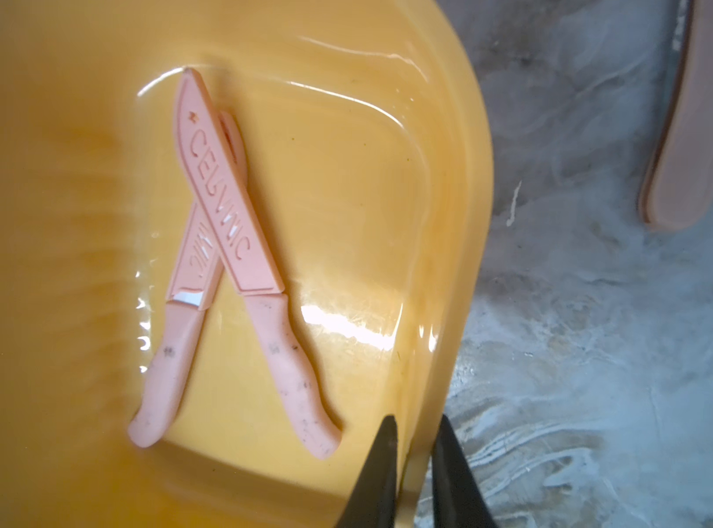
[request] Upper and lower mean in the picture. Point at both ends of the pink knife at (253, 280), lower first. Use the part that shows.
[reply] (324, 459) and (171, 69)
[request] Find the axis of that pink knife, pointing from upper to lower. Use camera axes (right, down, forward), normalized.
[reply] (0.31, 0.94, 0.17)
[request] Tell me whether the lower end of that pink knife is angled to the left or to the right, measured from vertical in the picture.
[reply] right
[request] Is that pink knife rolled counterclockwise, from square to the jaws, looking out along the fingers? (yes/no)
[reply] yes
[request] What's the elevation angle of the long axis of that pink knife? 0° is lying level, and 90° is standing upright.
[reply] 1°
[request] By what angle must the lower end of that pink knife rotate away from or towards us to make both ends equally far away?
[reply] turn it 8° towards us
